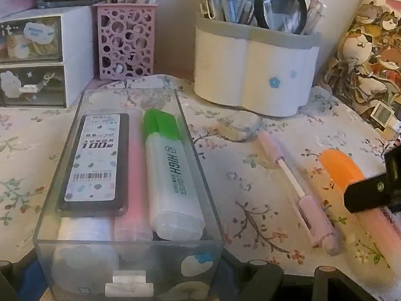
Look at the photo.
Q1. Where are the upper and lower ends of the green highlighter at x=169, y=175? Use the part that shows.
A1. x=156, y=107 and x=181, y=243

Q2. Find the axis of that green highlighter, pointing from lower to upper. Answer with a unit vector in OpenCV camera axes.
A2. [-0.18, -0.45, 0.87]

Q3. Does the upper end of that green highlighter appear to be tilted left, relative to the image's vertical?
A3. Yes

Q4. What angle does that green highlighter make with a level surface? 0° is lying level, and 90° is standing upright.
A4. 4°

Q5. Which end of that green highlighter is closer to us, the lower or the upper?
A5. Lower

